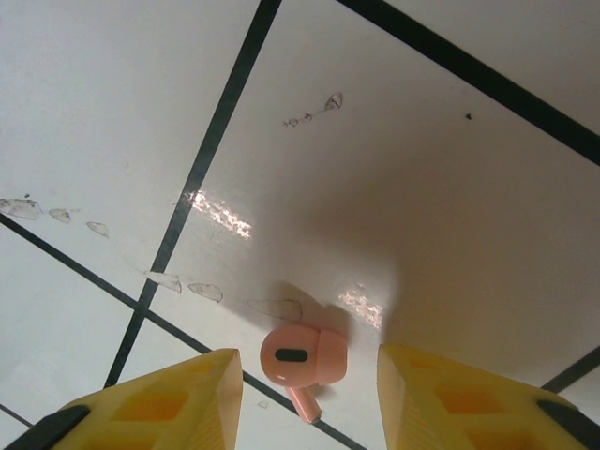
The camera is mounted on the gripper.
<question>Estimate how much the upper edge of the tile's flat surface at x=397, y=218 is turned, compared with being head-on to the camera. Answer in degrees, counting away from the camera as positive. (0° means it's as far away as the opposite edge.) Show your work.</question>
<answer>Normal (right, down, forward): [-0.26, 0.38, -0.89]
Result: -21</answer>
